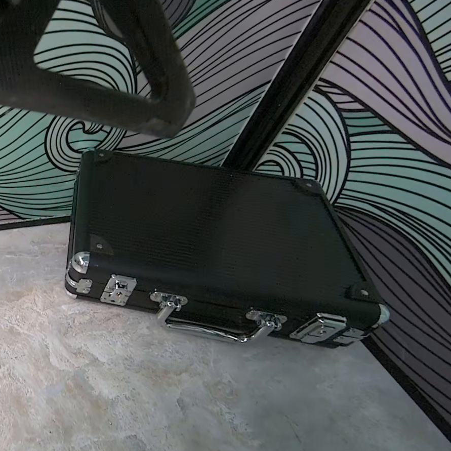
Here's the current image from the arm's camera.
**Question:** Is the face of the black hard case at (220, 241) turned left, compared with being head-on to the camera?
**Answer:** no

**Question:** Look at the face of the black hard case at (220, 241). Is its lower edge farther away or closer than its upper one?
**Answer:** closer

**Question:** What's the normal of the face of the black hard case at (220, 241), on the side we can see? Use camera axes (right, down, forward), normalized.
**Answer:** [0.46, -0.69, -0.56]

